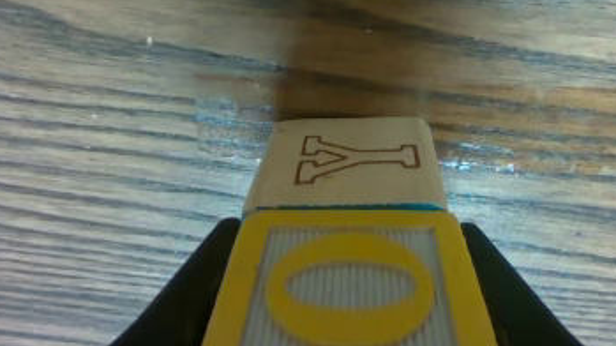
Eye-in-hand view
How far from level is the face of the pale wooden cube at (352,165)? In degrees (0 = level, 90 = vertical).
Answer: 90°
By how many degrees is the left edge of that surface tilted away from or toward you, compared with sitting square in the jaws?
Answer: away by 2°
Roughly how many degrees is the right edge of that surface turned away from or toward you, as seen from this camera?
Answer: toward by 5°
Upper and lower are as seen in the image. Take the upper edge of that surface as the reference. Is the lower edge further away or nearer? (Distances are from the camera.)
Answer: nearer
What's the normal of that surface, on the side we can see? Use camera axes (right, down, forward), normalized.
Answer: x=-0.07, y=-0.87, z=-0.49
